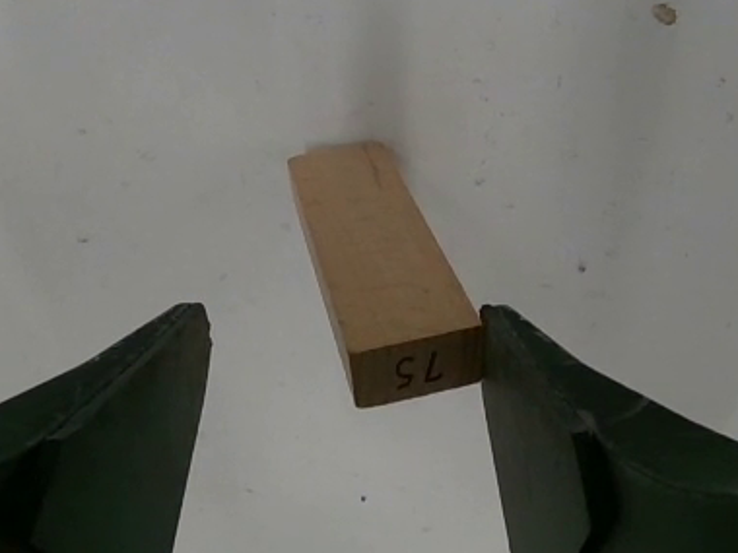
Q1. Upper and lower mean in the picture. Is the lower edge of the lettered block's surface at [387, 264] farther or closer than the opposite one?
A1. closer

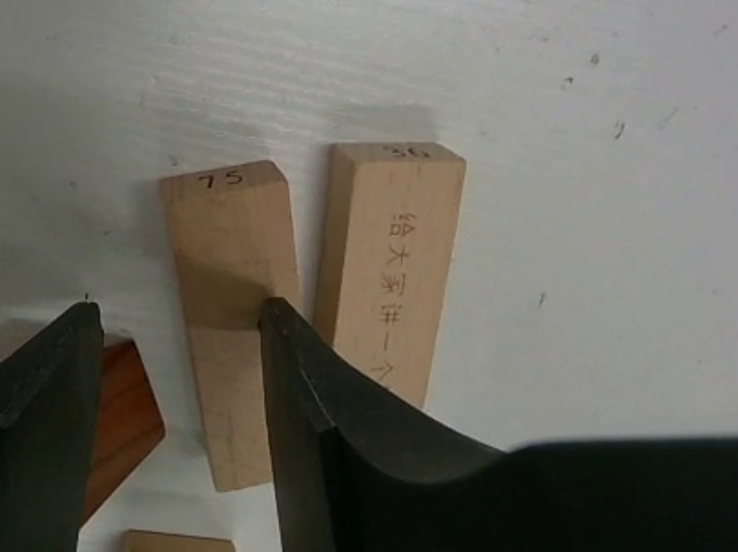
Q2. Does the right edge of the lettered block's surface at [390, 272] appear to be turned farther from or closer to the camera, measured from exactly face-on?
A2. farther

